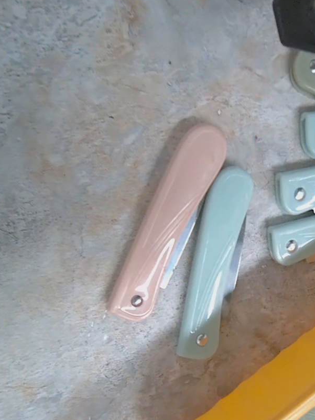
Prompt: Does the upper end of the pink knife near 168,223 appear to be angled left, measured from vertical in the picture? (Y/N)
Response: N

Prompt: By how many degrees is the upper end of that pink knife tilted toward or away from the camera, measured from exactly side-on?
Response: 3° toward the camera

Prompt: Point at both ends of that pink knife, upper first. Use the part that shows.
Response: 213,125 and 123,318

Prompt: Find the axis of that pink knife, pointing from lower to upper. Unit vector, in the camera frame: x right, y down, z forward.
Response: (0.45, -0.89, -0.04)

